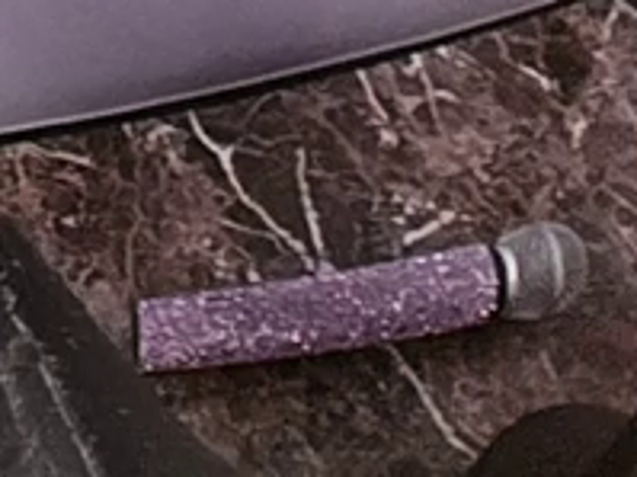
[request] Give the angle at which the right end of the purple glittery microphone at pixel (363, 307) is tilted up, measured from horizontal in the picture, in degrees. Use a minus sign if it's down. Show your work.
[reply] Ends: right (587, 262); left (138, 334)
Result: 9
